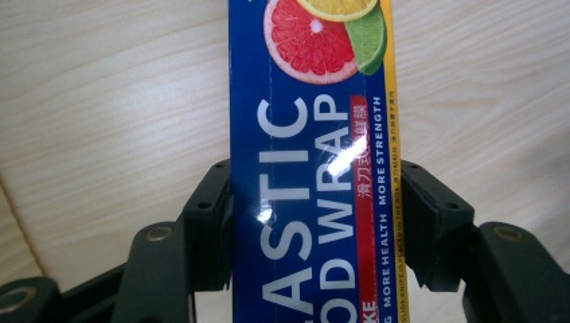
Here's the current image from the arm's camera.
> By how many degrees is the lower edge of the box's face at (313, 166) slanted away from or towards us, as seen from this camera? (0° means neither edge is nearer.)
Towards by 4°.
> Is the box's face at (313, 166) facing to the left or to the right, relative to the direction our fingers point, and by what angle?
Right by 4°.
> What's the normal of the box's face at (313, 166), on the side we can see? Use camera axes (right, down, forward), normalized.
[0.06, -0.09, -0.99]
